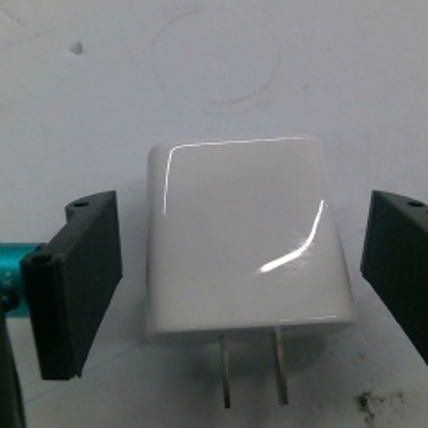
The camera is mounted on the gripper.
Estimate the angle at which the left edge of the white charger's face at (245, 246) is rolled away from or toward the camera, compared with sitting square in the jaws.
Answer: 2 deg away
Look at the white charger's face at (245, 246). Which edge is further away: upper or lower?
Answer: Upper
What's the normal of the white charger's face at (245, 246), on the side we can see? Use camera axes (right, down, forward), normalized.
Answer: x=-0.02, y=-0.40, z=-0.92
